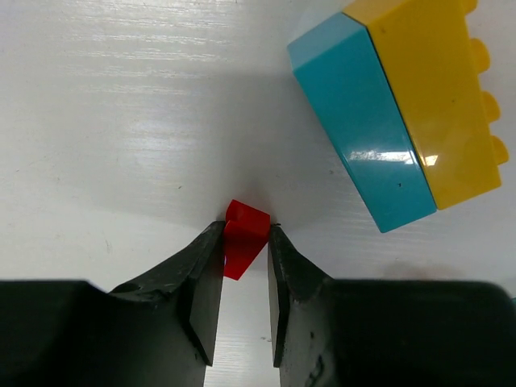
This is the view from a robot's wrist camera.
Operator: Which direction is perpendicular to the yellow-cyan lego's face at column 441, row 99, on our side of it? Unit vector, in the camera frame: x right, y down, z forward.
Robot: (-0.02, 0.56, -0.83)
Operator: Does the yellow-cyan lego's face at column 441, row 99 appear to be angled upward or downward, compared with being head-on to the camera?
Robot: down
